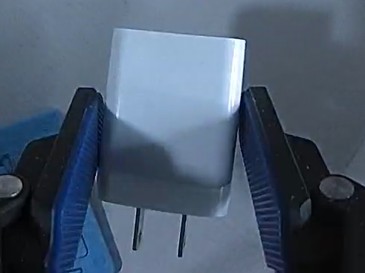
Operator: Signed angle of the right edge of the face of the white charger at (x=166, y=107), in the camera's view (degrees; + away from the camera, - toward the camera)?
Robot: -5
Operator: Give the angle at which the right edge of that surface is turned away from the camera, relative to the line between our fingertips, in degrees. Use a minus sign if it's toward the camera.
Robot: -5
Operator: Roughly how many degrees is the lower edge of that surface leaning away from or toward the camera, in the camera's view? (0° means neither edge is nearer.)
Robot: 1 degree away from the camera.
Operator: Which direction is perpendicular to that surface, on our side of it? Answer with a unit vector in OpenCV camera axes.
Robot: [-0.05, 0.09, -0.99]
